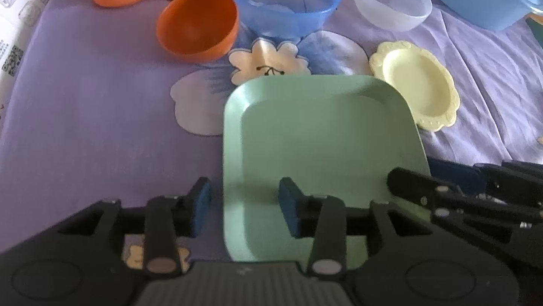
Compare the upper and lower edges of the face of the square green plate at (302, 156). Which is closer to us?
lower

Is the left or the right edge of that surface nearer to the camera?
left

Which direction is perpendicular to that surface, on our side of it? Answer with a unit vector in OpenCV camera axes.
x=0.07, y=-0.39, z=-0.92

